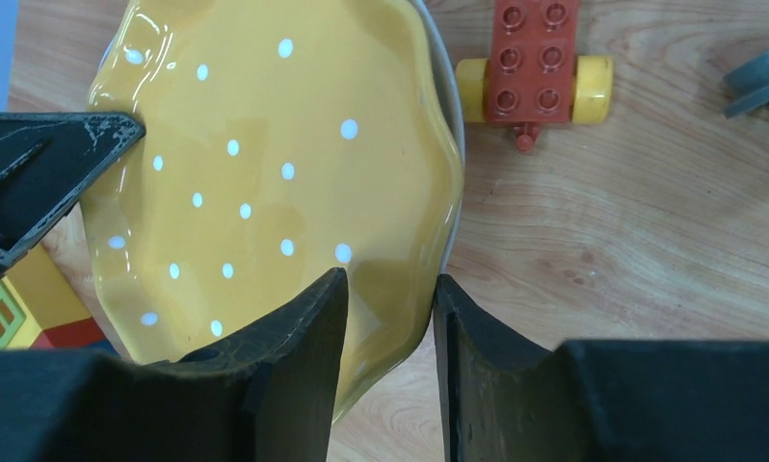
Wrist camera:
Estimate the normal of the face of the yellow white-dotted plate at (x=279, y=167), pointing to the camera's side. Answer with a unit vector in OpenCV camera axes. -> (-0.48, 0.07, -0.87)
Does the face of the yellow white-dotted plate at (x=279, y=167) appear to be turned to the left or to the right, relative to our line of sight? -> Left.
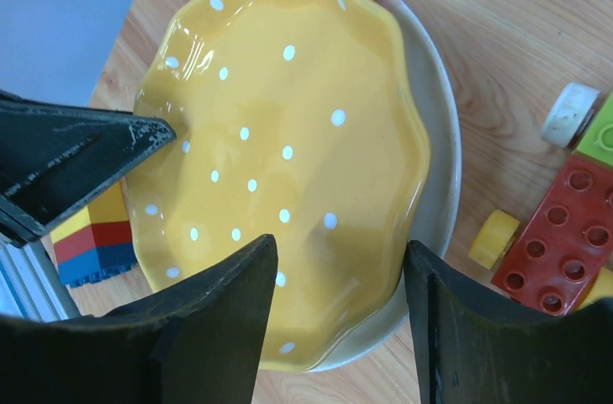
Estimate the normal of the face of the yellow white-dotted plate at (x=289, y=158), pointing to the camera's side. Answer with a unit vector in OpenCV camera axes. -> (-0.63, 0.00, -0.77)
